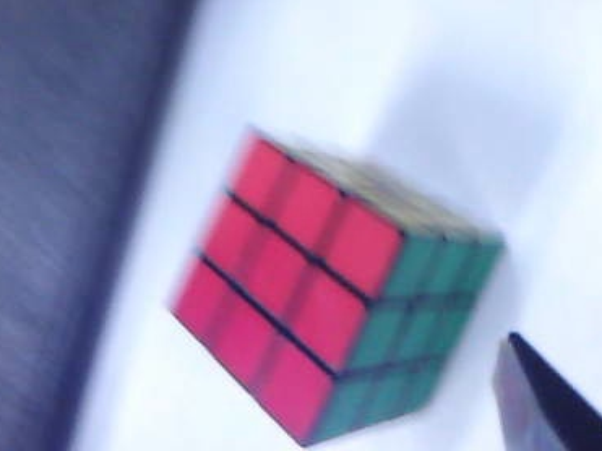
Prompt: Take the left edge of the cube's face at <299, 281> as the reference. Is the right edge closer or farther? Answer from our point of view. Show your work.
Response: Normal (right, down, forward): x=-0.59, y=-0.10, z=-0.80
Result: Closer.

